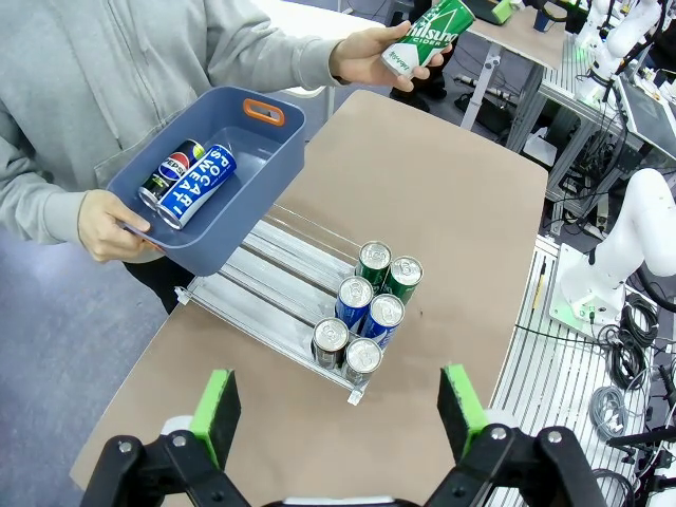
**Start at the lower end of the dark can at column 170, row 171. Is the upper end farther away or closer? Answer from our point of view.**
farther away

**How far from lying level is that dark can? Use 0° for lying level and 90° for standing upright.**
3 degrees

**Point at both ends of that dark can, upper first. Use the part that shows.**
column 198, row 142 and column 142, row 200

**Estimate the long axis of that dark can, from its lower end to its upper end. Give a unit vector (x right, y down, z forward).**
x=0.50, y=-0.76, z=0.42

